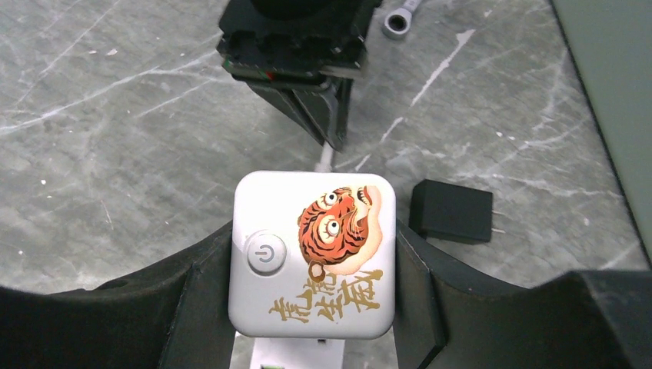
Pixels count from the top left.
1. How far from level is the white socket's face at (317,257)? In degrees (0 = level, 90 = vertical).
11 deg
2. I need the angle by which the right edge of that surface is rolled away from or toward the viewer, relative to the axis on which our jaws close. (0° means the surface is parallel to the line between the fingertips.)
1 deg away
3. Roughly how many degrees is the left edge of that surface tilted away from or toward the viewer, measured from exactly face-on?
2 deg away
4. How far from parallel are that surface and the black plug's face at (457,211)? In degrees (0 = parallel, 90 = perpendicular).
10 deg
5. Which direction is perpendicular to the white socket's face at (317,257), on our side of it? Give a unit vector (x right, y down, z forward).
(-0.01, -0.11, -0.99)
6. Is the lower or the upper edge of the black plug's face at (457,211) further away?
upper
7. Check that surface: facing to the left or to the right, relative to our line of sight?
right
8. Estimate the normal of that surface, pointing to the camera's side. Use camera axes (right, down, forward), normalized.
(0.11, -0.24, -0.97)
